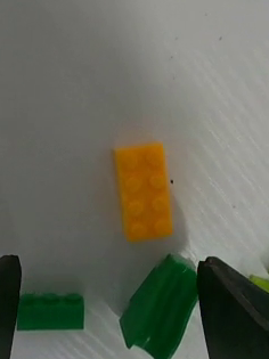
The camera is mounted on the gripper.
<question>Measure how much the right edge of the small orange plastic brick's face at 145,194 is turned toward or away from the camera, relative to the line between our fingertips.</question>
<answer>Away from the camera by 1°</answer>
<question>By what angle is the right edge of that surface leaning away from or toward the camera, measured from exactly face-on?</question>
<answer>Away from the camera by 5°</answer>
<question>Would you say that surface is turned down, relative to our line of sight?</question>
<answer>Yes</answer>
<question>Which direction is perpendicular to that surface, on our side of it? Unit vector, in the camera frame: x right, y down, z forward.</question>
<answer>x=0.06, y=0.17, z=-0.98</answer>
